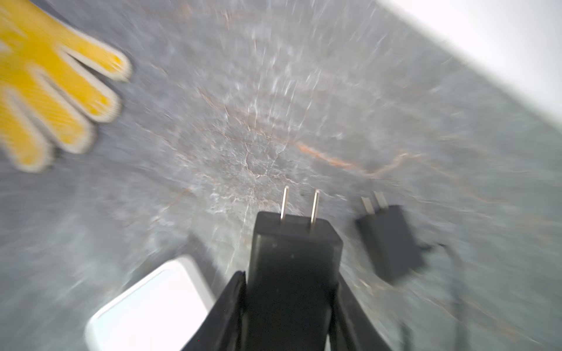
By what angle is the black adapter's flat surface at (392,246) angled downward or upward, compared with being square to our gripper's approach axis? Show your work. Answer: Normal (right, down, forward): [0.05, -0.19, -0.98]
Fingers: [0.00, -0.48, 0.88]
Result: 39 degrees upward.
